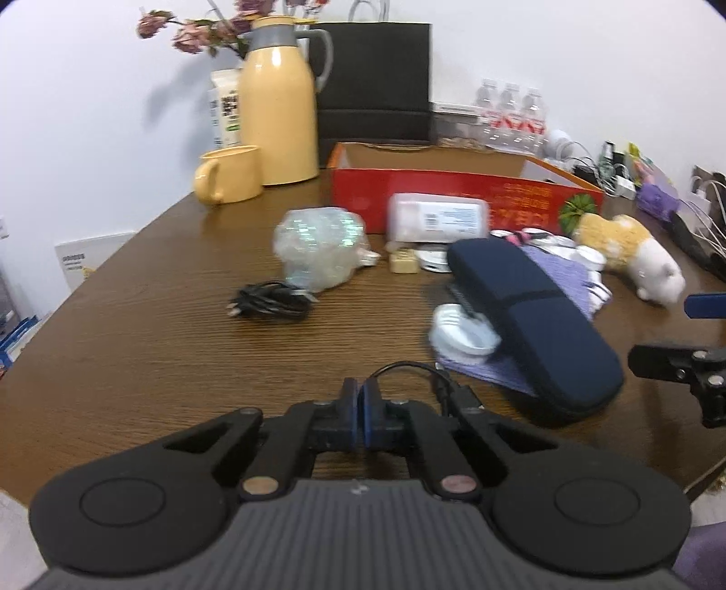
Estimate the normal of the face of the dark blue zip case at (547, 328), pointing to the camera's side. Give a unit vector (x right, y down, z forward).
(0.11, -0.75, -0.66)

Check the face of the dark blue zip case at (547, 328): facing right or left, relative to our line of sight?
Right

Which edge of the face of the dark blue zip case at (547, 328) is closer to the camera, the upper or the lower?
Lower

